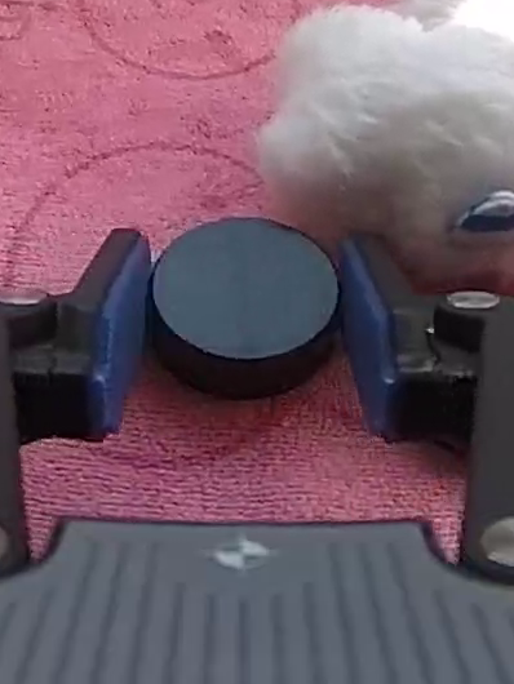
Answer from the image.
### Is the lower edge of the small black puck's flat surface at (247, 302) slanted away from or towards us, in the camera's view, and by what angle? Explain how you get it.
Normal (right, down, forward): (0.07, -0.39, -0.92)
Result: Towards by 26 degrees.

